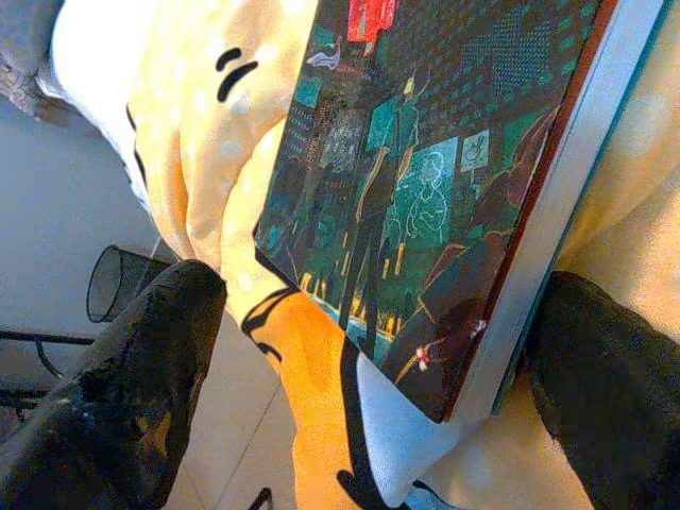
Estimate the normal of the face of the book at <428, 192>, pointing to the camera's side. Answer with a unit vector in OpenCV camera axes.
[-0.86, -0.13, -0.49]
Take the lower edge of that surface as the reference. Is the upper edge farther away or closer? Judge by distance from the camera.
Farther away.
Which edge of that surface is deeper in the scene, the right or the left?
Left.
